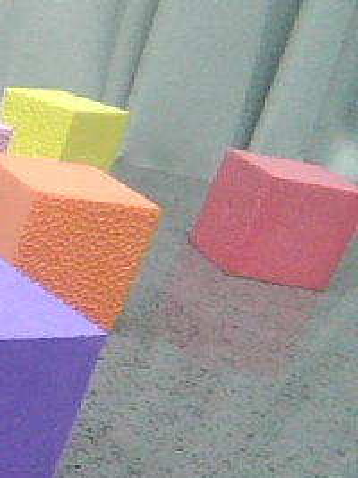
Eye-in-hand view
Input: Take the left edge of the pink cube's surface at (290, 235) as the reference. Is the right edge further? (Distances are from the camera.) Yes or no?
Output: yes
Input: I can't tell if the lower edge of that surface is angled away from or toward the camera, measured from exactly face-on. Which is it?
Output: away
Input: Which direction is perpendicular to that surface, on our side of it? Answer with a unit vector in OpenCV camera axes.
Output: [0.34, 0.36, -0.87]
